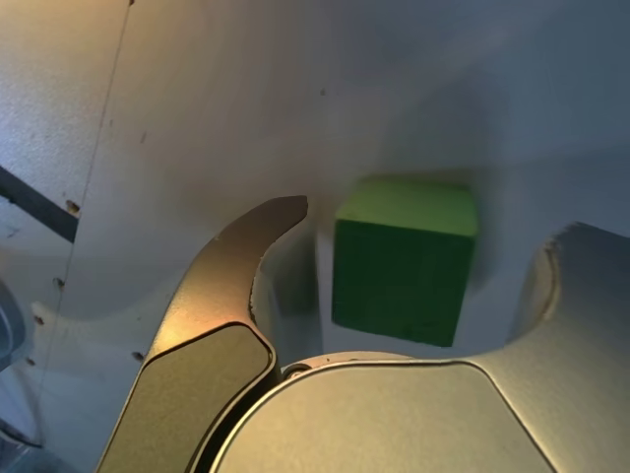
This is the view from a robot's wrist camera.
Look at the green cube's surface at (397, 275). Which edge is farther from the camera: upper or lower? Lower.
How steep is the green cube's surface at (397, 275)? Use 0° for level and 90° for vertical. 7 degrees.
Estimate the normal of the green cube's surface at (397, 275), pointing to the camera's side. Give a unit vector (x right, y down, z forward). (-0.31, 0.34, -0.89)
